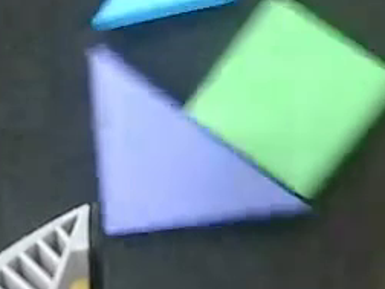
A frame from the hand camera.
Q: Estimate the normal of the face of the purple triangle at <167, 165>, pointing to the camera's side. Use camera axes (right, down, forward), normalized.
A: (-0.13, -0.14, -0.98)
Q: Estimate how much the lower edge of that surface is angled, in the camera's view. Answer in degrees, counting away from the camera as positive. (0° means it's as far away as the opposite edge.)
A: -6
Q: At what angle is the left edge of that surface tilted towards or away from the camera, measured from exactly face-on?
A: away by 10°
